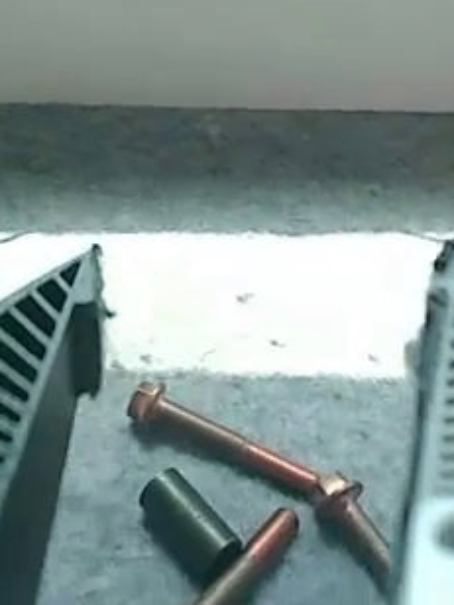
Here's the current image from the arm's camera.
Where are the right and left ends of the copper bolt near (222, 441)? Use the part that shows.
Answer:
(316, 487) and (131, 397)
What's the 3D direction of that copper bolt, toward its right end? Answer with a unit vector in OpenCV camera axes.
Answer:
x=0.92, y=0.39, z=-0.08
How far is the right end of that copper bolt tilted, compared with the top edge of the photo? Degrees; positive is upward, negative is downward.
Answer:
-26
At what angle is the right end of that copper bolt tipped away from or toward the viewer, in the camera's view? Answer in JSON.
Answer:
{"direction": "toward", "degrees": 2}
